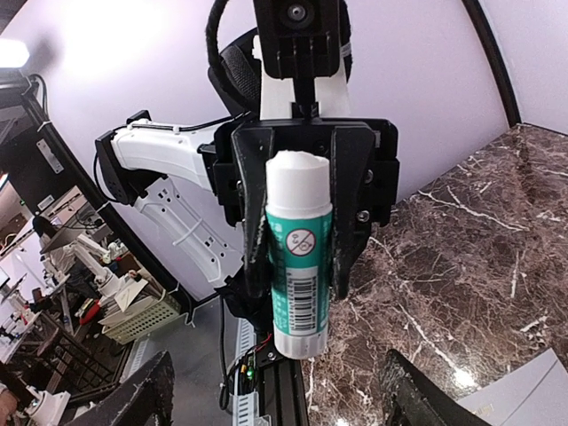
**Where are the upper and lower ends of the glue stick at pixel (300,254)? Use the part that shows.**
(298,150) and (301,359)

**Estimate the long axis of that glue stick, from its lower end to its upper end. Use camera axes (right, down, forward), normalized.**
(-0.04, -0.95, -0.31)

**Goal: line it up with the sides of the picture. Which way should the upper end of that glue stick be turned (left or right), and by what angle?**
turn it 1° right

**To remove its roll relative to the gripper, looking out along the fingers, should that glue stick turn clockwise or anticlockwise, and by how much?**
turn it 2° clockwise

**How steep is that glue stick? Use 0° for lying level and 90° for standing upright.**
60°

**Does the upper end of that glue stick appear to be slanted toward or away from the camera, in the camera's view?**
toward

